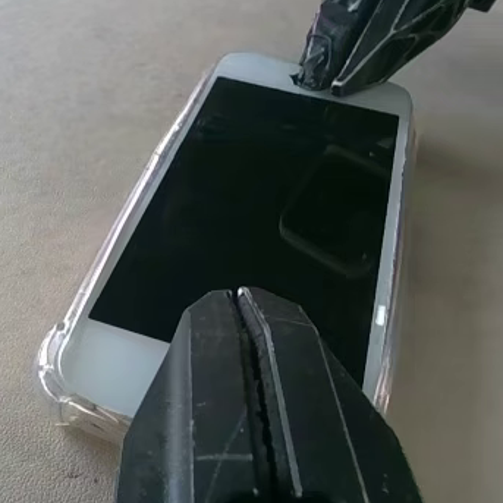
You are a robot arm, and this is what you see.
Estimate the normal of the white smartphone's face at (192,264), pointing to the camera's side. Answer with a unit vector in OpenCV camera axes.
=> [0.16, -0.66, -0.73]
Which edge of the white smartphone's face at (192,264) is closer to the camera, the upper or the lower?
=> lower
